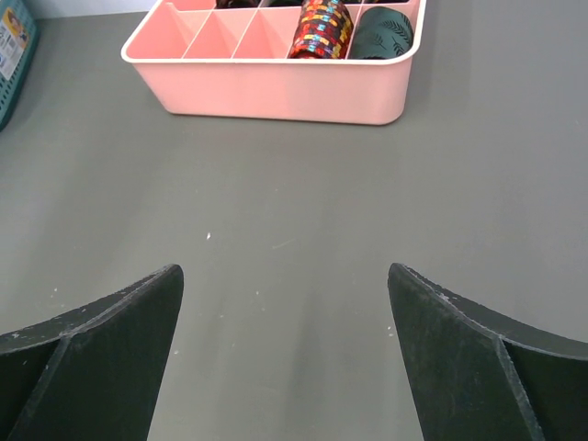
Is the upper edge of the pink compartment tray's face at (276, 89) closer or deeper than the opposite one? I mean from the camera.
closer
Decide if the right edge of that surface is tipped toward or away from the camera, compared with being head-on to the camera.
toward
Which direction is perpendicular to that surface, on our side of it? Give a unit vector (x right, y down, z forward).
[-0.23, 0.90, -0.38]
